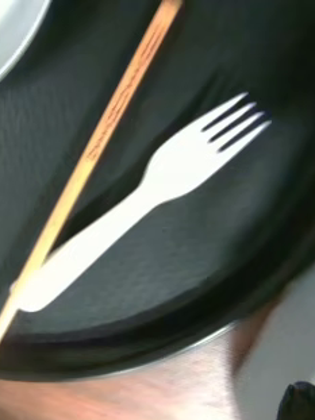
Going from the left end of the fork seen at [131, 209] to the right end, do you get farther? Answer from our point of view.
no

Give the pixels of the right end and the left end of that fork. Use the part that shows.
[254, 103] and [18, 306]

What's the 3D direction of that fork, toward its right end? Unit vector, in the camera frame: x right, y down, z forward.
x=0.75, y=-0.63, z=-0.23

